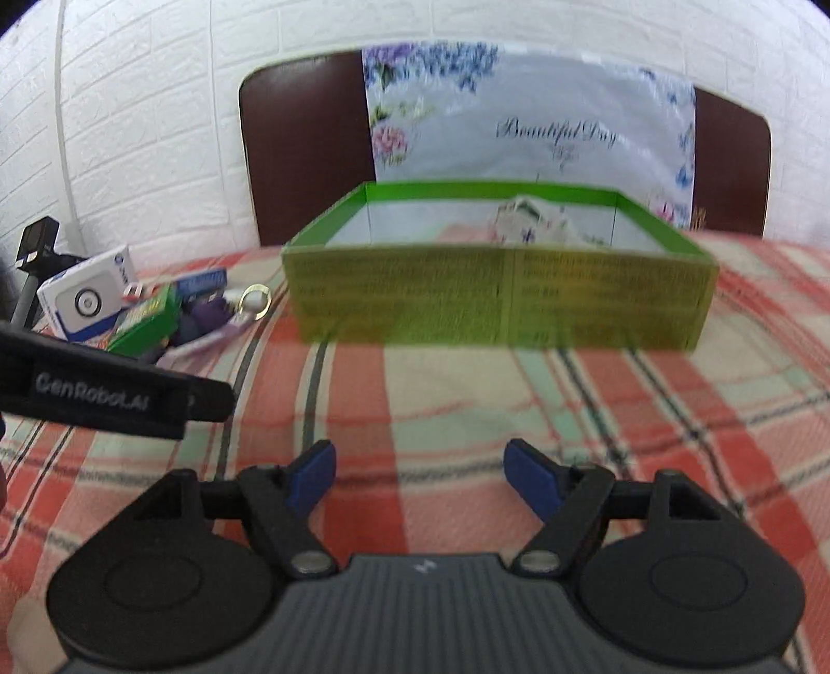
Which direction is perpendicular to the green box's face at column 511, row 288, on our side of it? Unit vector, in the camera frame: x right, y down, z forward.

x=-0.12, y=0.54, z=-0.83

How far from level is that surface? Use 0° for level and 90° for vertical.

88 degrees

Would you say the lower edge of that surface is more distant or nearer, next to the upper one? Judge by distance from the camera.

more distant

